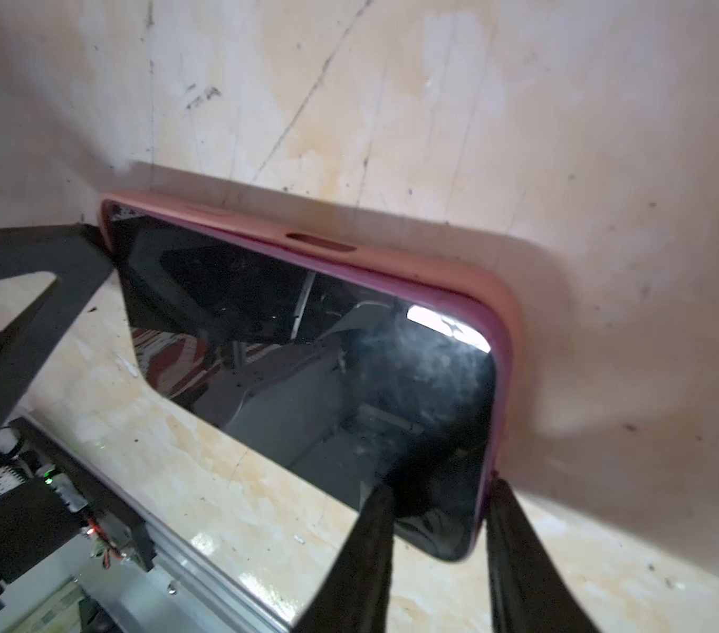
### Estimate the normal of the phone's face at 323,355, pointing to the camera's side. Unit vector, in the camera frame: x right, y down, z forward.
(-0.60, 0.36, -0.71)

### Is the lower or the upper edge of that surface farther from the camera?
lower

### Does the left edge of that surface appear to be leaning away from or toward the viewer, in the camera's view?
away

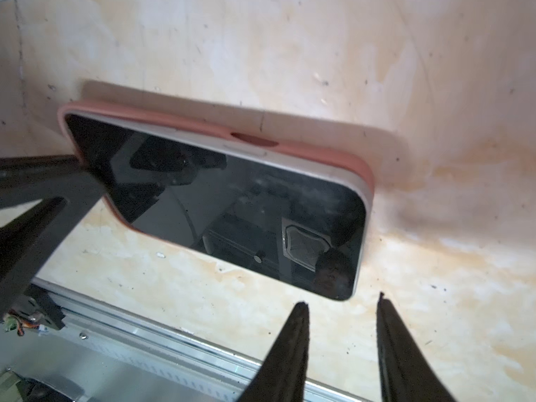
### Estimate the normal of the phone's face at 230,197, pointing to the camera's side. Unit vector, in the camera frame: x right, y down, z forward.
(-0.48, 0.59, -0.66)

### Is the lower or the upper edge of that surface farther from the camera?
lower

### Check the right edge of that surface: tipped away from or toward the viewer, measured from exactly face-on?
toward

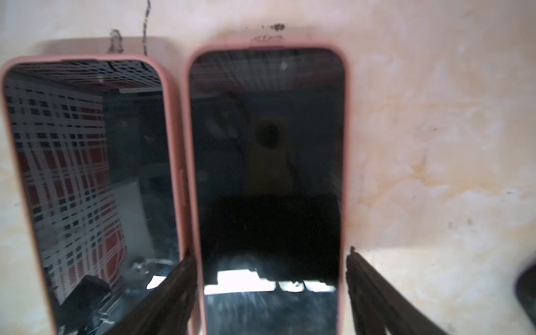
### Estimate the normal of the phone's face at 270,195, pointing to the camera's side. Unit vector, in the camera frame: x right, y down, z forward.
(-0.02, 0.16, -0.99)

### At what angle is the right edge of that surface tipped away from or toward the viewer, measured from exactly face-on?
0 degrees

